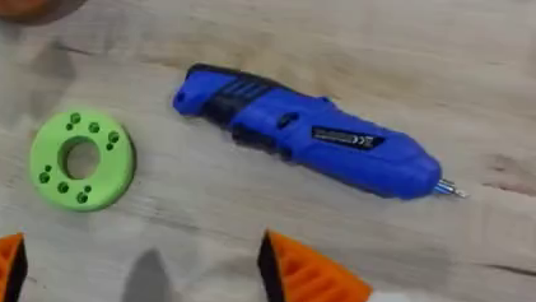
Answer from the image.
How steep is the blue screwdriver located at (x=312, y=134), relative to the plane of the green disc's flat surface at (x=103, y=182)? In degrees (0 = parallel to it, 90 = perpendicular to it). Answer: 3°
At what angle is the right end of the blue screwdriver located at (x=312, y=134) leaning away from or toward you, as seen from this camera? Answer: 0°
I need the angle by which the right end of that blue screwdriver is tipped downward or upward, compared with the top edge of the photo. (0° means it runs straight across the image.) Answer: down by 22°
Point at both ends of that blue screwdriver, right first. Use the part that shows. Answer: (x=466, y=197) and (x=181, y=80)
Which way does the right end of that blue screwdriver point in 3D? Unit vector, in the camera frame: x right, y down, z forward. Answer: x=0.91, y=0.42, z=-0.06
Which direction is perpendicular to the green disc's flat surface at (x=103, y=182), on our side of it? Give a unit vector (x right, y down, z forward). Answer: x=0.10, y=-0.23, z=-0.97
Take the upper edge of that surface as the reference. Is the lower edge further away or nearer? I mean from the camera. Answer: nearer
